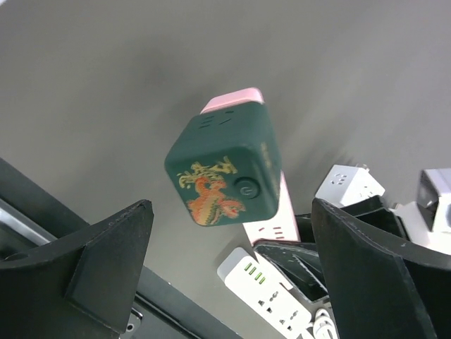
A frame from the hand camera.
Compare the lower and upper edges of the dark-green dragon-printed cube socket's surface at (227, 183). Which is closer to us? Upper.
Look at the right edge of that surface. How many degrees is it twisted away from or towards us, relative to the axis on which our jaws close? 10° towards.
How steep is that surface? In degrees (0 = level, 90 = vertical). 42°.
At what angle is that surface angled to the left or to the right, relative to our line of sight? 14° left.
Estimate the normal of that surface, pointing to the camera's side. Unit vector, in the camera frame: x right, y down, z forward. [-0.20, 0.56, -0.81]
